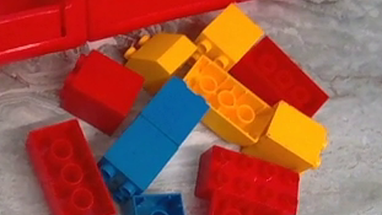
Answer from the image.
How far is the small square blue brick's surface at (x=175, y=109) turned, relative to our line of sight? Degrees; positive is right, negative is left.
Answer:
27
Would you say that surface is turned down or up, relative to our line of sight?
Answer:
Up.
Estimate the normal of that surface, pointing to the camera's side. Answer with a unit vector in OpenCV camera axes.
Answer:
x=0.43, y=-0.43, z=-0.79
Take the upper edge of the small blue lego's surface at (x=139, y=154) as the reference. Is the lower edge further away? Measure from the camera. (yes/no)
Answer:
No.
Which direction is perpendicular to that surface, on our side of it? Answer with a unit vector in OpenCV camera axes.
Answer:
x=0.42, y=-0.42, z=-0.80
